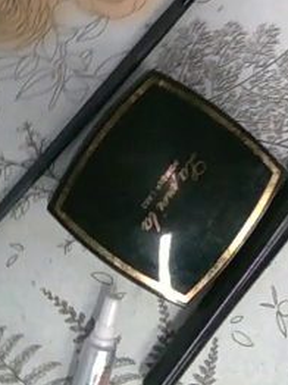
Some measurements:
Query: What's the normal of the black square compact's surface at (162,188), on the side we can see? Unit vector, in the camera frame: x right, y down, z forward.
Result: x=0.08, y=0.14, z=-0.99
